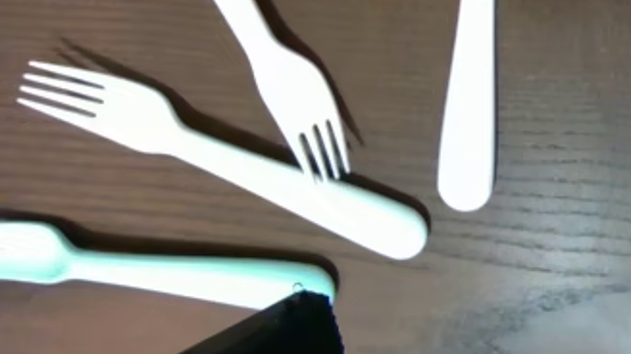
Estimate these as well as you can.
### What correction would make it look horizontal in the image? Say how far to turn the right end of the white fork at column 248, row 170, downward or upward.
Turn it up by 24 deg.

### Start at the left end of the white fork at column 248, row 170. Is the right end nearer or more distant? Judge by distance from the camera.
Nearer.

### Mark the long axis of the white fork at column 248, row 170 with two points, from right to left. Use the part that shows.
column 422, row 247 and column 24, row 71

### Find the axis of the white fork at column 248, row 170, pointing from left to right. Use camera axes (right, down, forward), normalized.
x=0.85, y=0.43, z=-0.31

